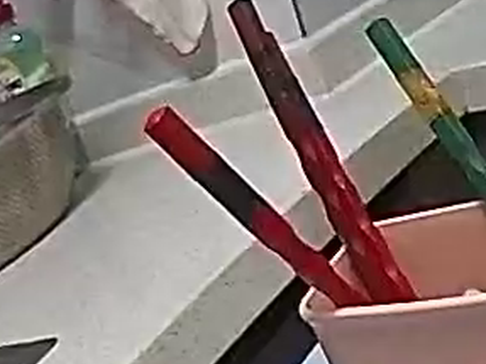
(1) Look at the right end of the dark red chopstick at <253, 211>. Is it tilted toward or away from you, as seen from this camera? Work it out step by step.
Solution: Ends: right <359, 309>; left <150, 112>
Axis, left to right (right, down, forward): [0.66, 0.61, 0.44]
Result: away from me
